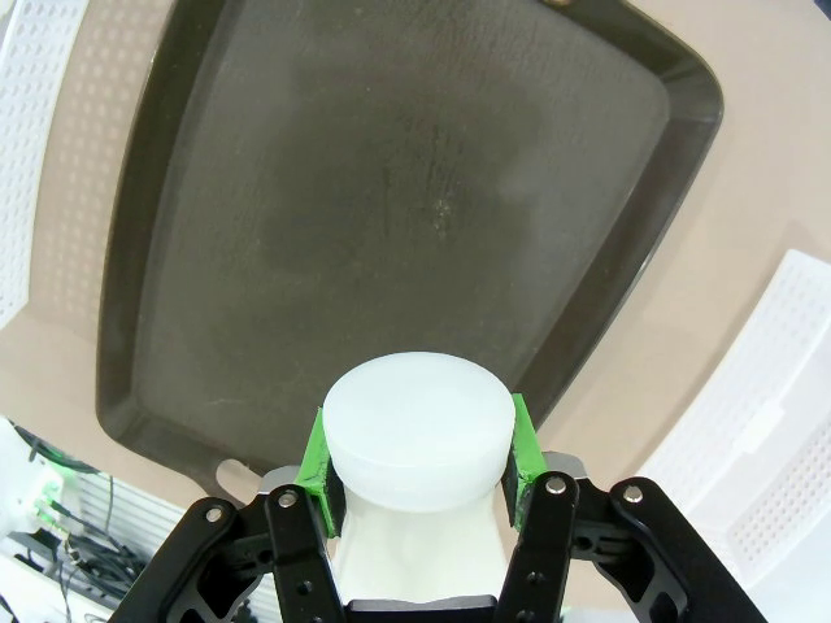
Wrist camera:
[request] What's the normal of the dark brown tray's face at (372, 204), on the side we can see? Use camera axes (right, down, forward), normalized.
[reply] [0.01, 0.42, -0.91]
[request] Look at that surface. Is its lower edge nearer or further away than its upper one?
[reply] further away
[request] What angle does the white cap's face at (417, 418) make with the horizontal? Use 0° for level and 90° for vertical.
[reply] 86°
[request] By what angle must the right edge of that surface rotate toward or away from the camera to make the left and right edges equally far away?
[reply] turn it toward the camera by 1°
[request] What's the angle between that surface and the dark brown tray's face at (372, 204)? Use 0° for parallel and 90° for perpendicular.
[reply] 86°
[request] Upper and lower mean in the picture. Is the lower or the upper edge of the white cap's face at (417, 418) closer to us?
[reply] lower
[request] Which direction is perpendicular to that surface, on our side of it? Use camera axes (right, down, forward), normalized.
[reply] [0.01, -0.87, -0.48]
